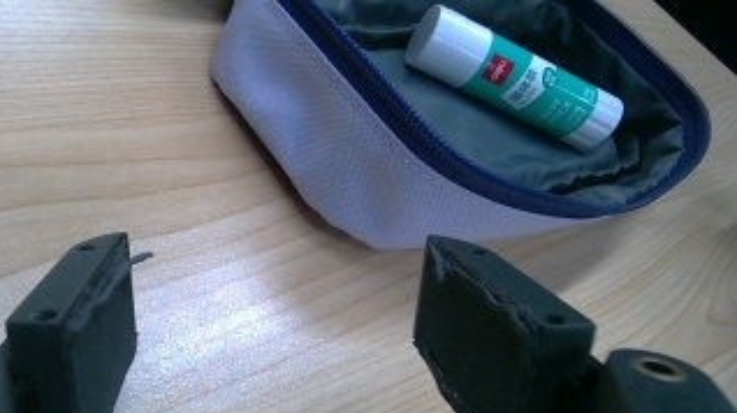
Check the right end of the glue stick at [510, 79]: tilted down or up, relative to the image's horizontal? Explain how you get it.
Ends: right [612, 133]; left [416, 30]
Result: down
